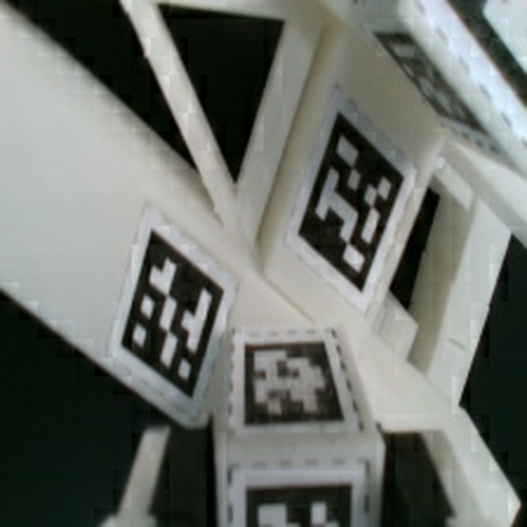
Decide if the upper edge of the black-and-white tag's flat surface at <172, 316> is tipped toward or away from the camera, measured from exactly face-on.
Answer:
Toward the camera
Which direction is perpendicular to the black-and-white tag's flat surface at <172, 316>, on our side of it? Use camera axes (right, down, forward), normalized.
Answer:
x=0.07, y=0.33, z=-0.94
